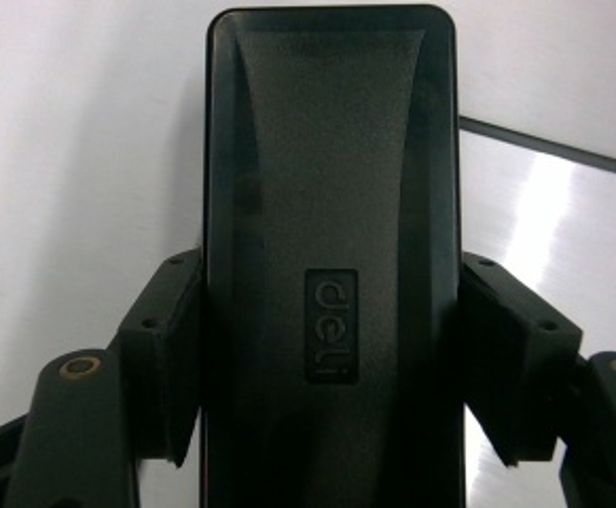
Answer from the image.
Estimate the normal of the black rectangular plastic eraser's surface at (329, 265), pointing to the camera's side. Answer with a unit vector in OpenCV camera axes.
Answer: [0.02, -0.06, -1.00]
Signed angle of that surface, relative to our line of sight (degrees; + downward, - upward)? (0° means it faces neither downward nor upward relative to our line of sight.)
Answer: -2
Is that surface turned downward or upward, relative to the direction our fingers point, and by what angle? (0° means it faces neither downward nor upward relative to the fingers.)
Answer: up by 21°
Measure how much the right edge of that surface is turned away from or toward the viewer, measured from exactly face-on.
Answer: away by 4°
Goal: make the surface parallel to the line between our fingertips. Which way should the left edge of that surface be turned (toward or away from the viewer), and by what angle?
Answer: turn it toward the viewer by 2°
